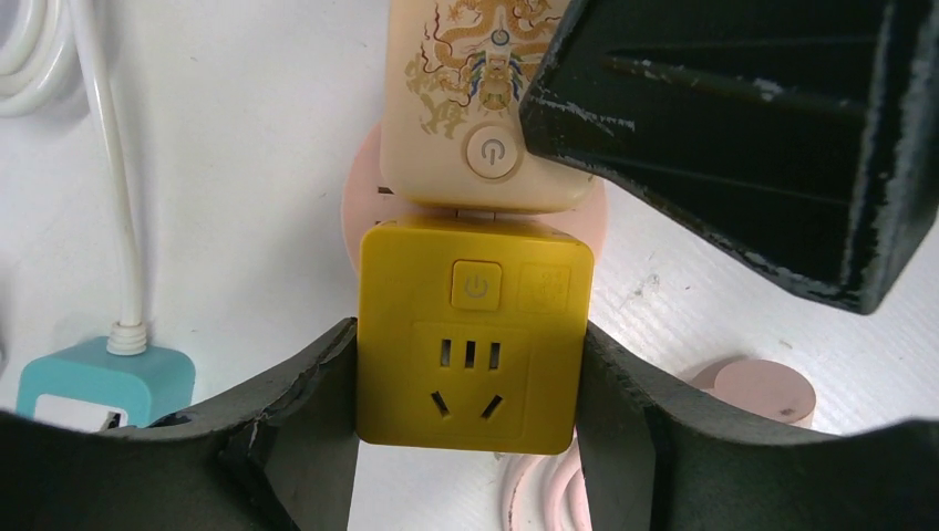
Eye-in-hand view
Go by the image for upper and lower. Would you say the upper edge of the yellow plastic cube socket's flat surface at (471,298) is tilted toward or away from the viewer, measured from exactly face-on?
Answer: Toward.
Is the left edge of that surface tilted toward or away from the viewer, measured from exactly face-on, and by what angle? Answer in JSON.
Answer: {"direction": "away", "degrees": 1}
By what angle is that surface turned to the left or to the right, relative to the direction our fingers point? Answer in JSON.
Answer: {"direction": "left", "degrees": 1}
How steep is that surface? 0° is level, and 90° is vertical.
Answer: 2 degrees.
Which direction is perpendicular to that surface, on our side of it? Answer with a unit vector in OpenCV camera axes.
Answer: (-0.02, 0.11, -0.99)
